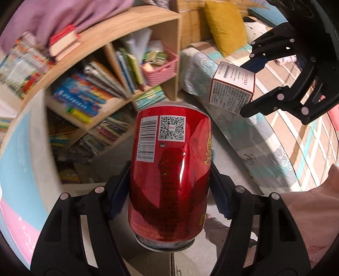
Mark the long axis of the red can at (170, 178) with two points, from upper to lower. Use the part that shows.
(177, 102) and (162, 252)
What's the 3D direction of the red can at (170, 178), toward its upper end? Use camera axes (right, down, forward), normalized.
(0.09, -0.98, 0.20)
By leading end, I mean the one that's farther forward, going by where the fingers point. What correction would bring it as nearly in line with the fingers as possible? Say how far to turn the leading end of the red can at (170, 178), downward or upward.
turn it downward by 61 deg
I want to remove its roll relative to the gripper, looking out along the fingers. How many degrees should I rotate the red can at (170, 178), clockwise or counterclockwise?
turn it counterclockwise by 6 deg
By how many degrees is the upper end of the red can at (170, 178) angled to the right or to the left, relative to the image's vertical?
to the right by 5 deg
